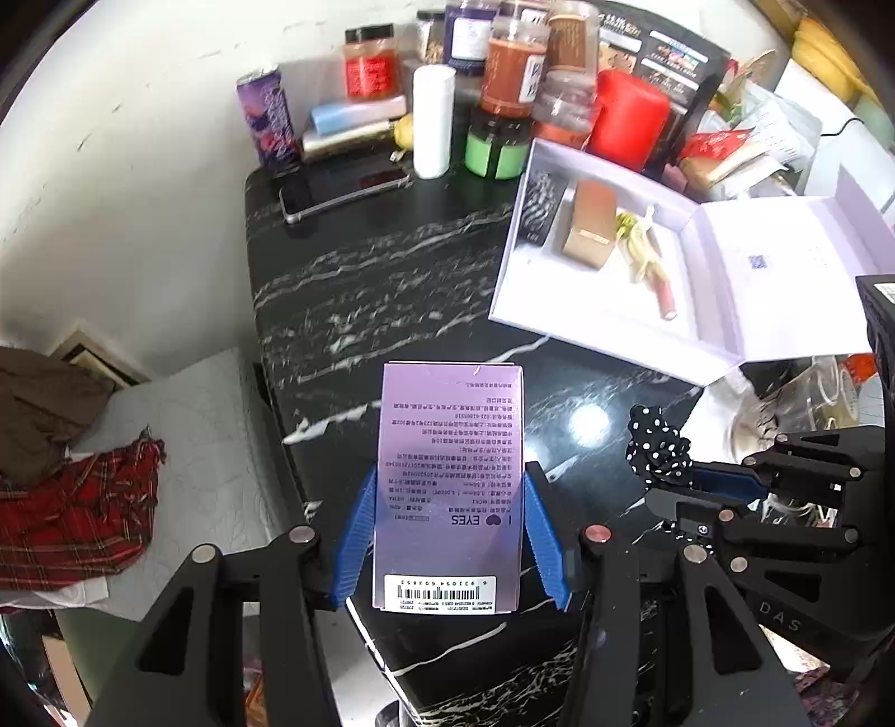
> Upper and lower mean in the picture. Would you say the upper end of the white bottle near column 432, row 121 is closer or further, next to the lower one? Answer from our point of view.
Closer.
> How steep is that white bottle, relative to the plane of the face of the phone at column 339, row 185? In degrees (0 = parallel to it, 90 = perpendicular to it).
87°.
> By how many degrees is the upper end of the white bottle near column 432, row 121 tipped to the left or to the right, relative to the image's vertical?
0°.
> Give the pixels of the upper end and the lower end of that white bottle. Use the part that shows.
column 432, row 64 and column 433, row 178
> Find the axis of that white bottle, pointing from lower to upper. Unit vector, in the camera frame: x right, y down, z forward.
[0.02, -0.39, -0.92]
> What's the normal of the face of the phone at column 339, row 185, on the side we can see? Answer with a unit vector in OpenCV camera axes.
[0.04, -0.44, -0.90]
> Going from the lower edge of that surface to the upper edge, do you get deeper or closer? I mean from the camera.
Deeper.
